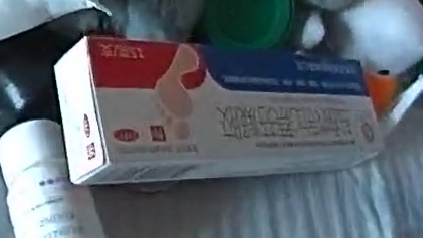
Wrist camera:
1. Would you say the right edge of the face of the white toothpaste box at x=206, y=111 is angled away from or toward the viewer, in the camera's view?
away
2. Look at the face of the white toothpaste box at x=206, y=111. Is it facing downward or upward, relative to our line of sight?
up
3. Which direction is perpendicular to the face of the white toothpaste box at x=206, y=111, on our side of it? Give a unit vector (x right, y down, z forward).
(0.56, -0.37, -0.74)
